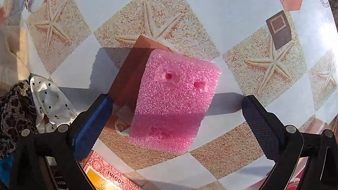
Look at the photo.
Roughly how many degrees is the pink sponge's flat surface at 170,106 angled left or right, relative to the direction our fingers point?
right by 1 degree

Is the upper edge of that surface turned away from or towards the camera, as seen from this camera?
towards

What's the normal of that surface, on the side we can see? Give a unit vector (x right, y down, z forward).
[-0.02, 0.36, -0.93]

